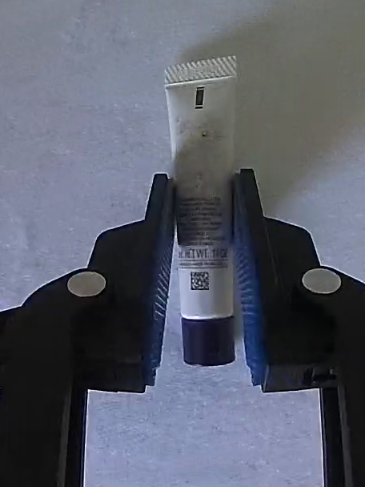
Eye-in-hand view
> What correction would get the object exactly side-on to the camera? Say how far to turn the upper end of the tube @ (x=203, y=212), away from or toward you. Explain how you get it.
Ends: upper (x=197, y=58); lower (x=209, y=365)
Axis, lower to upper (right, down, forward): x=-0.03, y=-1.00, z=-0.07
Result: 0 degrees
